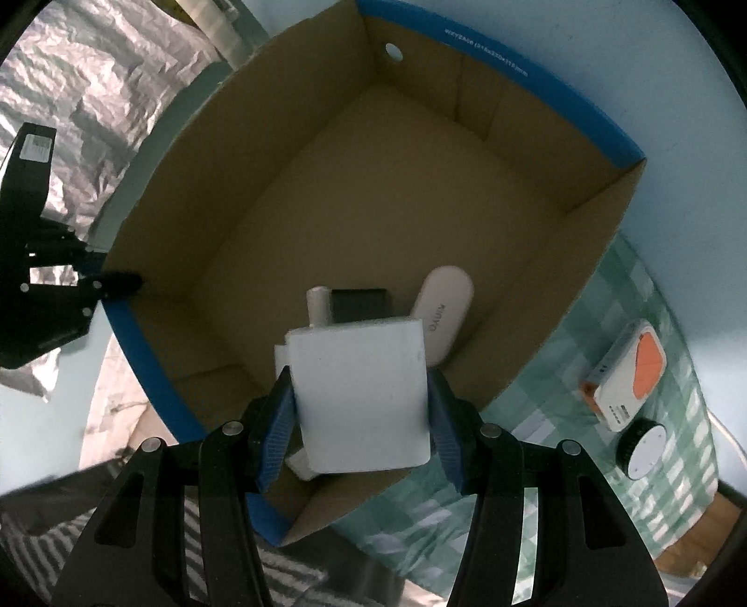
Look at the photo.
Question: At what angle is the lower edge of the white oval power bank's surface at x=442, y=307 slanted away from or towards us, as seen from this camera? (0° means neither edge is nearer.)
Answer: Towards by 3°.

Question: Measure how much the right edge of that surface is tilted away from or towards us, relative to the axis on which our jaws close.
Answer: Towards by 13°.

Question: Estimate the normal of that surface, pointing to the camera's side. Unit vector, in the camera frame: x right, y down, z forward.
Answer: [-0.18, -0.07, -0.98]

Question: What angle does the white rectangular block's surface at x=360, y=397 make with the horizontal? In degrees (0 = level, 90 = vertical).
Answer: 9°.

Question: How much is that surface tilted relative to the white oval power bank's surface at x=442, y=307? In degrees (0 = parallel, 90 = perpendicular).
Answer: 10°.

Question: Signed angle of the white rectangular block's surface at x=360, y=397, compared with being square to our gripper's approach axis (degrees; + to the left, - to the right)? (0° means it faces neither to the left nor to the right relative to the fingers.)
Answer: 4

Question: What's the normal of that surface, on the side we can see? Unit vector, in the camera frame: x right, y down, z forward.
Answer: [-0.02, -0.02, -1.00]

